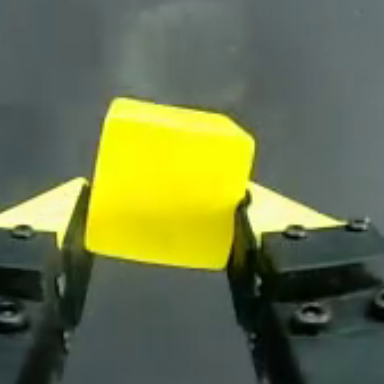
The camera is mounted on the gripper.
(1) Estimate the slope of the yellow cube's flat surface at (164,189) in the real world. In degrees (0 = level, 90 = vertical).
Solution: 8°.
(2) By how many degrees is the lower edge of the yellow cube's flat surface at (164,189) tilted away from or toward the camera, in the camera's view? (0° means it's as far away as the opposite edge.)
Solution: Away by 16°.
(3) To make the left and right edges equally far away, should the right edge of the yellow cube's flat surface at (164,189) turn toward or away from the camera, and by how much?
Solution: Turn it toward the camera by 1°.
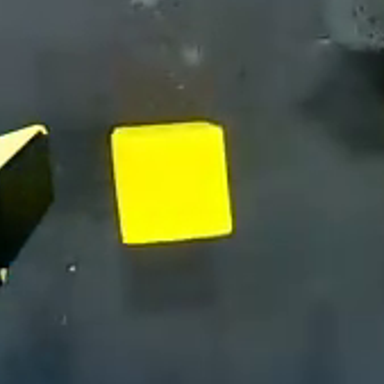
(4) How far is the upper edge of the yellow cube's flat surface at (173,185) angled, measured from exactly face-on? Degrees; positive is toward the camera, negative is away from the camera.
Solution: 8
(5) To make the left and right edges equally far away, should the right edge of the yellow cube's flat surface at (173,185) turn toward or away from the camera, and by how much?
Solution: Turn it toward the camera by 5°.
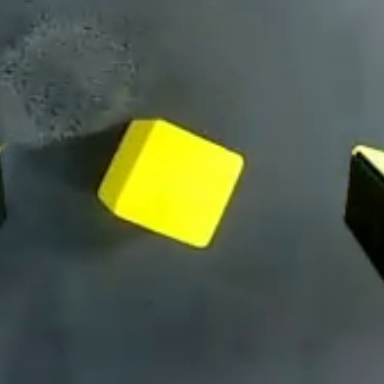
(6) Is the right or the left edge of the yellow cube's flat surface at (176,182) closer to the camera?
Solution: Left.
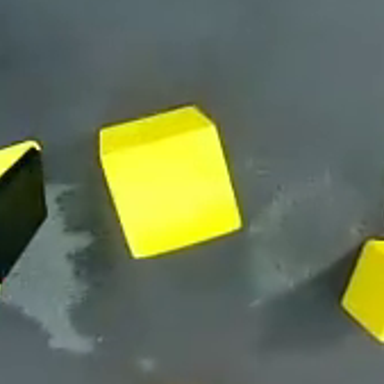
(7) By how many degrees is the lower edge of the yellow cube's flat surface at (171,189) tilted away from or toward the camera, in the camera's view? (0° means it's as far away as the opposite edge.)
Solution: Away by 19°.
